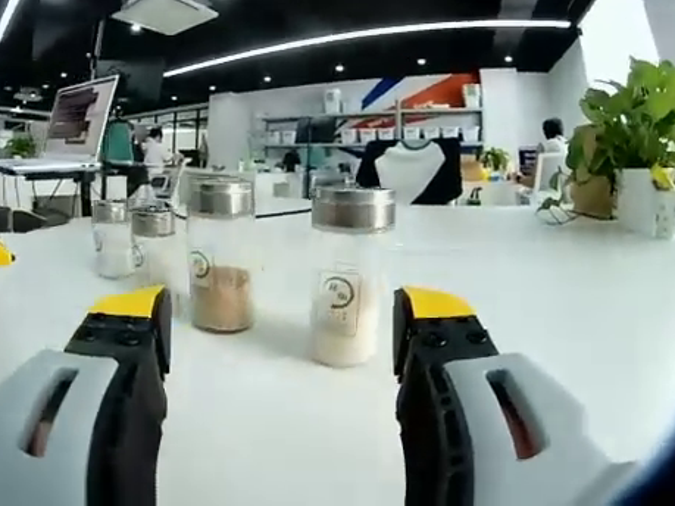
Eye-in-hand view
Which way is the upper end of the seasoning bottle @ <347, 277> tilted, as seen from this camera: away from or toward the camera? toward
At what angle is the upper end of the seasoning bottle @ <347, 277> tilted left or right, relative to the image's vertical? right by 2 degrees
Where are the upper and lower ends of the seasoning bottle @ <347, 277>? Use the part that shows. <348, 187> and <342, 366>
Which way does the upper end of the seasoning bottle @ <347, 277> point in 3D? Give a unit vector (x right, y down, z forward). x=0.00, y=-0.96, z=-0.29
